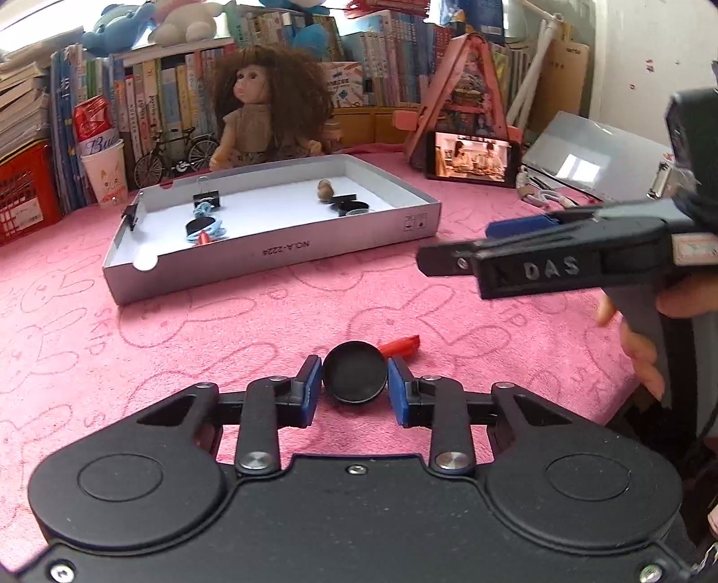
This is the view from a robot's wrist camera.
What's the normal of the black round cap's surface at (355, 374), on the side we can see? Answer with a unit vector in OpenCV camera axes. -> [0.02, -0.35, -0.94]
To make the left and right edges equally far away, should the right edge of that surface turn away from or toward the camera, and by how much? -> turn it 1° toward the camera
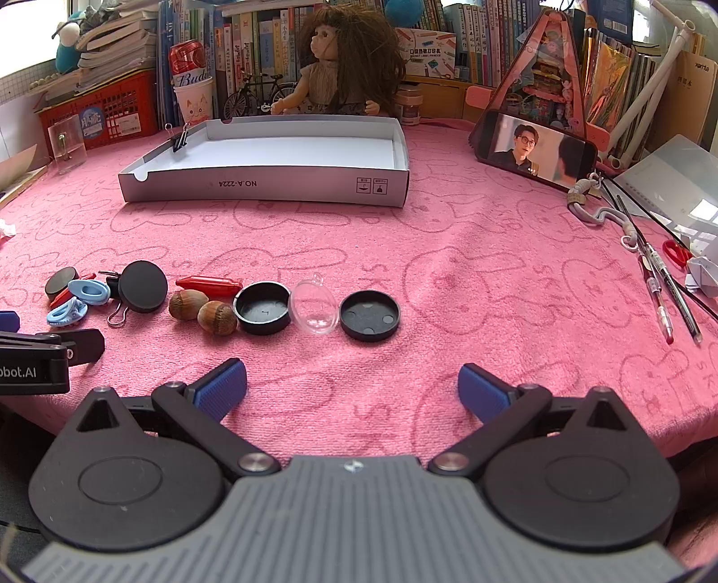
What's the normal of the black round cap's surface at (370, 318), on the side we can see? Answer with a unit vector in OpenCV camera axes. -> [0.03, -0.73, -0.68]
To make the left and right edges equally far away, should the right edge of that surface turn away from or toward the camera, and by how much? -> turn it 4° toward the camera
